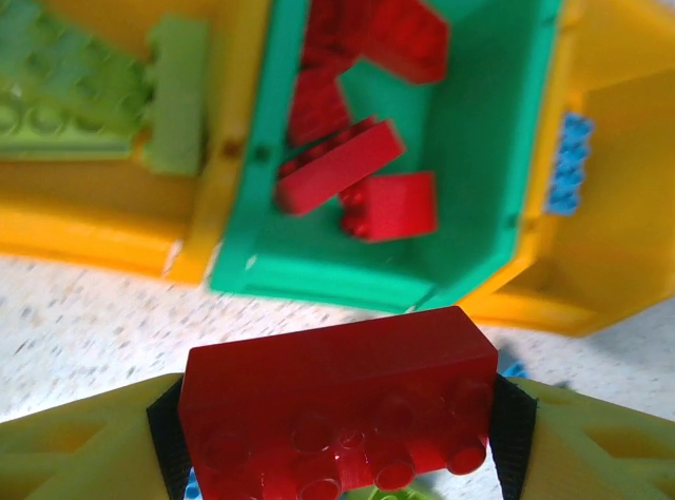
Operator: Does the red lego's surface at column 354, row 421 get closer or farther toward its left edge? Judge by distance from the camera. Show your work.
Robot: Normal (right, down, forward): x=0.18, y=0.32, z=-0.93
Result: closer
